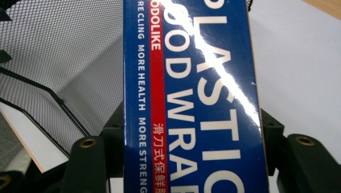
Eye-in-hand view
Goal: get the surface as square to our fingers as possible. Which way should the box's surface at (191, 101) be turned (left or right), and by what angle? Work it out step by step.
Normal (right, down, forward): [0.01, -0.15, -0.99]
Fingers: [-0.01, -0.29, 0.96]
Result: 0 deg

